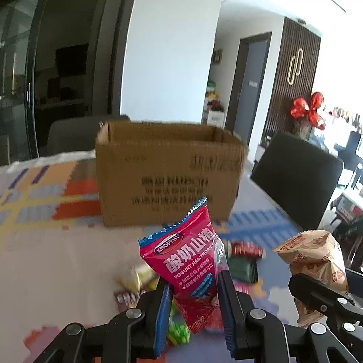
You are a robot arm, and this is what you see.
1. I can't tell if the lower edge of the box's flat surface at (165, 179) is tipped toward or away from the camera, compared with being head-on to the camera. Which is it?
away
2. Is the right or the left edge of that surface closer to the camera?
left
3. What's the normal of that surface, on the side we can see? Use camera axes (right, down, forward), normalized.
(0.19, 0.49, -0.85)
